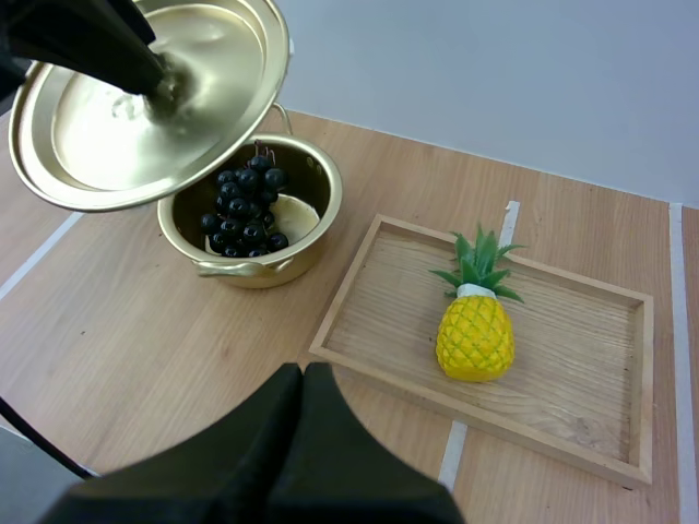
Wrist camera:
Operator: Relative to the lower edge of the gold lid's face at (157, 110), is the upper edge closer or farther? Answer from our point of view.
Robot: farther
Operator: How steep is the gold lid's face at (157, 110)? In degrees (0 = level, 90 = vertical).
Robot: 19°
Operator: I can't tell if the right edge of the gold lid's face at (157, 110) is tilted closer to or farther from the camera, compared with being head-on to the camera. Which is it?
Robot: closer
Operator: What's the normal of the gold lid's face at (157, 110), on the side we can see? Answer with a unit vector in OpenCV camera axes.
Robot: [-0.23, -0.34, -0.91]
